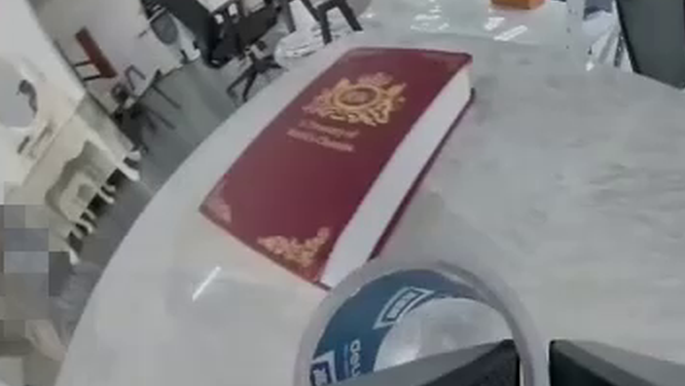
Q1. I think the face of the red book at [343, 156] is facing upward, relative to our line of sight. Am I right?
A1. yes

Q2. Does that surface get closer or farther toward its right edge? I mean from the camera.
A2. closer

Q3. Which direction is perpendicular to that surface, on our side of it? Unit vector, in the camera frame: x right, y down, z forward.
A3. (-0.47, -0.55, -0.68)

